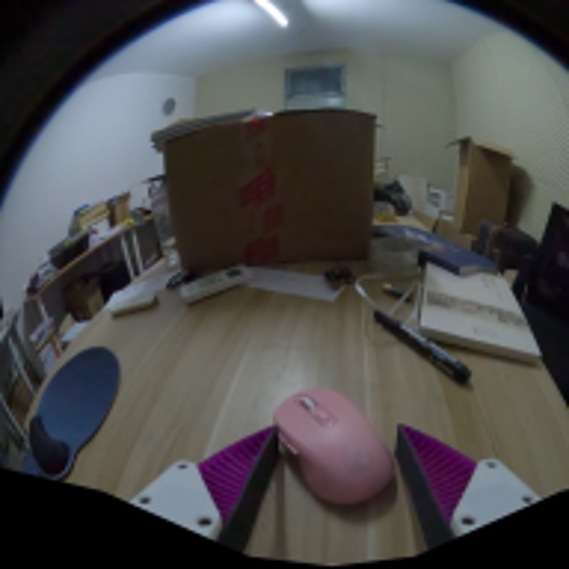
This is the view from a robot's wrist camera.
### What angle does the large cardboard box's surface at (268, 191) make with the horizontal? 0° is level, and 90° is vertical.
90°

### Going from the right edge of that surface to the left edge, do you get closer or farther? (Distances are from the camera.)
farther

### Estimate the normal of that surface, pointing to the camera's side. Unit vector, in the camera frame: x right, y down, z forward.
x=-0.08, y=0.44, z=-0.90

